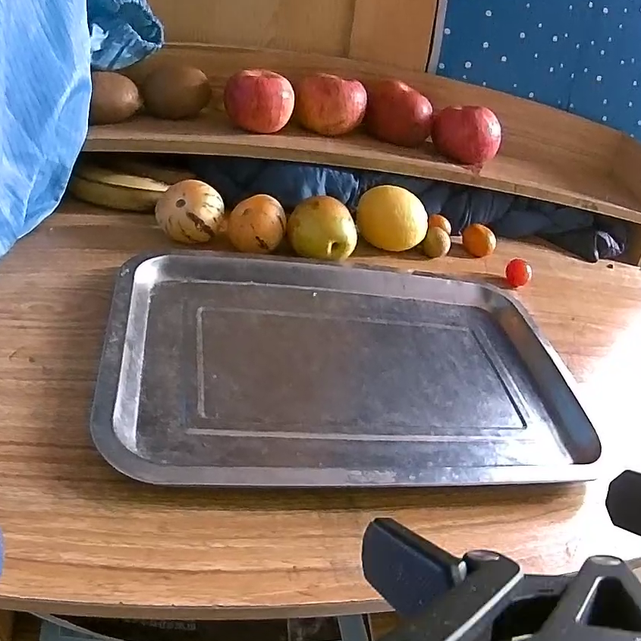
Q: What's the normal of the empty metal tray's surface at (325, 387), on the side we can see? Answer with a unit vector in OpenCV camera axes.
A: (0.21, -0.81, -0.55)
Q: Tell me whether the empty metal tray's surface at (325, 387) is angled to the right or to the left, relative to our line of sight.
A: Right
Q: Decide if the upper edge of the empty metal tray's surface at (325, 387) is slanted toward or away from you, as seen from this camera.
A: Away
